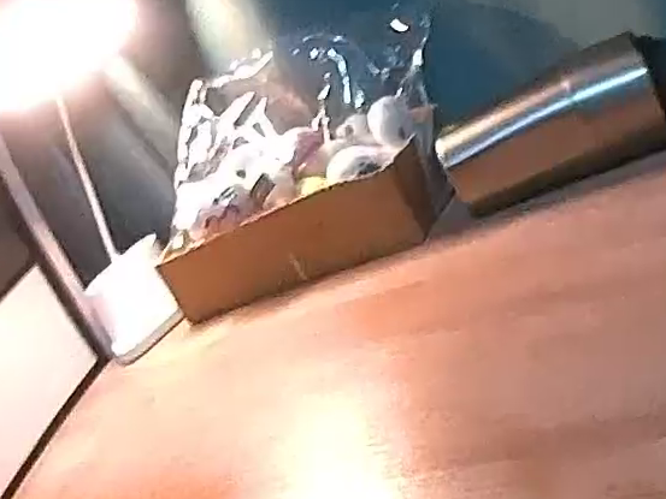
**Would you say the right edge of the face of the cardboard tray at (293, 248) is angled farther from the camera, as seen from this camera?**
no

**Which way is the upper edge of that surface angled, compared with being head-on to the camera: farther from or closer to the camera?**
closer

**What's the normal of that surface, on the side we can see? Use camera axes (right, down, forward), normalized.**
x=-0.33, y=0.55, z=-0.77

